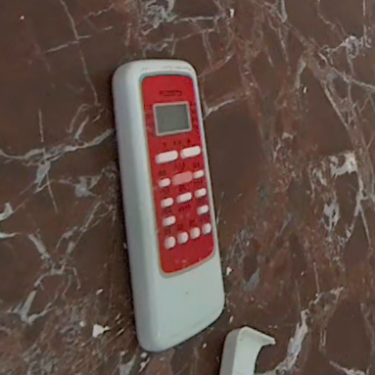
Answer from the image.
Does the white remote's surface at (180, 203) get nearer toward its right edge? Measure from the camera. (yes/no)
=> No.
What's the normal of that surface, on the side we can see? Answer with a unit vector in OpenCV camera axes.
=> x=0.78, y=-0.15, z=-0.61
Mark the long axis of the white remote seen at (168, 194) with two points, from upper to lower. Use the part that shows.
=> (152, 58) and (185, 342)
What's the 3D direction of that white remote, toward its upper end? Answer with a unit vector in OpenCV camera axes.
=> x=-0.19, y=-0.98, z=0.00
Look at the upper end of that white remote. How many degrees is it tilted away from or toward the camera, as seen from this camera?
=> 0 degrees.
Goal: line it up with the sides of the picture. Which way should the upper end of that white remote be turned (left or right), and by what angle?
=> Turn it right by 7 degrees.
